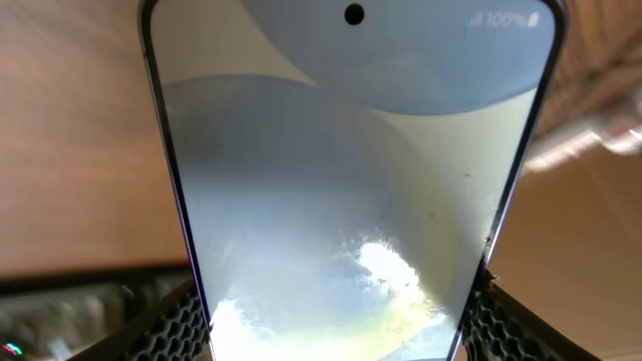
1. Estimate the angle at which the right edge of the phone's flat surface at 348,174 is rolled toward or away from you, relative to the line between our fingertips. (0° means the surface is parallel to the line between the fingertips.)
0°
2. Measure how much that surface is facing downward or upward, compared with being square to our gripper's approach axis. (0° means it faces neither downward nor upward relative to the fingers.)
0°
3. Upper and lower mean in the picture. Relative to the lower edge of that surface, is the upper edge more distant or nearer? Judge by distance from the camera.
Nearer
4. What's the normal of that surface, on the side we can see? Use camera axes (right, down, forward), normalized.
x=-0.01, y=0.45, z=-0.89
